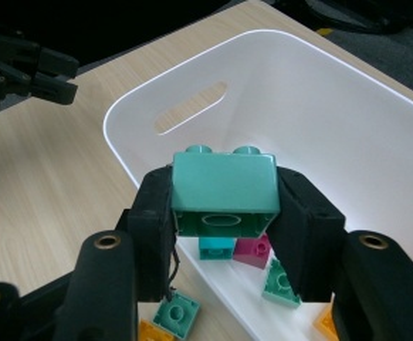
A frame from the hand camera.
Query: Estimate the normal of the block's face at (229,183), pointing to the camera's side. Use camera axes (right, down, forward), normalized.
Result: [0.02, -0.44, -0.90]
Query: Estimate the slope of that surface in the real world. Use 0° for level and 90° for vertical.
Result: 8 degrees.
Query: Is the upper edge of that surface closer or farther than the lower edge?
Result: Farther.
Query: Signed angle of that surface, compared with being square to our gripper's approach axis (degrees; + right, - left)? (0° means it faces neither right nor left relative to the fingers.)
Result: -2
